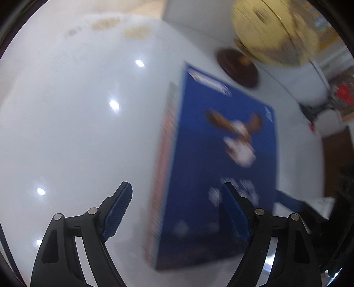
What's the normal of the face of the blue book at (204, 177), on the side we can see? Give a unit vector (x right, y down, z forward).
[0.28, -0.23, -0.93]
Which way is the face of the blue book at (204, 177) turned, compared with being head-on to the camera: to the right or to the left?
right
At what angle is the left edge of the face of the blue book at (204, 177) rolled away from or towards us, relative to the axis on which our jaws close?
15 deg towards
